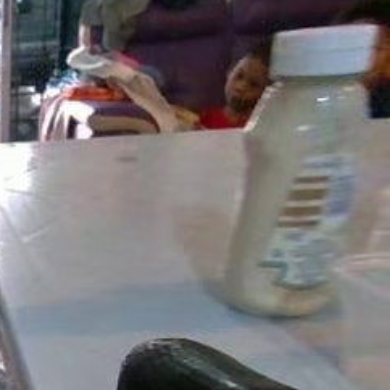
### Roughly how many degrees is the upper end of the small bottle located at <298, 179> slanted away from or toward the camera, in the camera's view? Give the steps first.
Ends: upper <323, 27>; lower <276, 316>
Axis, lower to upper (right, down, forward): [0.06, -0.99, -0.15]
Result: toward the camera by 7 deg

